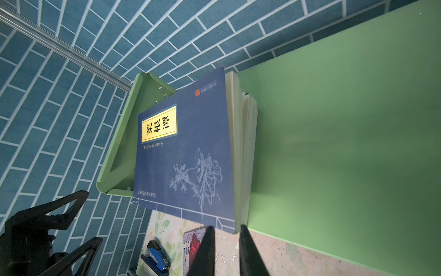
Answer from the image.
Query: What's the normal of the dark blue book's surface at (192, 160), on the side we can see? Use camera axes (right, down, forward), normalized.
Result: x=-0.64, y=-0.13, z=-0.75
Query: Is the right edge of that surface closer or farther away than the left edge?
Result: closer
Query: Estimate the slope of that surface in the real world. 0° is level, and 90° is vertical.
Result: 14 deg
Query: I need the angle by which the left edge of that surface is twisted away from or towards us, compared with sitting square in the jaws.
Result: away from us by 39 deg
